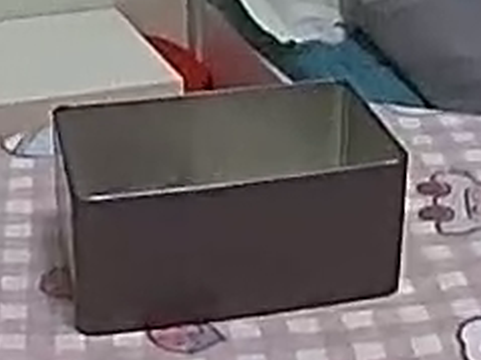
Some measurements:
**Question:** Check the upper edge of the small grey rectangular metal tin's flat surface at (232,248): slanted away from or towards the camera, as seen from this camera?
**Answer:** Towards

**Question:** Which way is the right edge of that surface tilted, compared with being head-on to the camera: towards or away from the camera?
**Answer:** Away

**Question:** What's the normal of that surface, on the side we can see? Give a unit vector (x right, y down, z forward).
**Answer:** x=0.24, y=0.44, z=-0.87

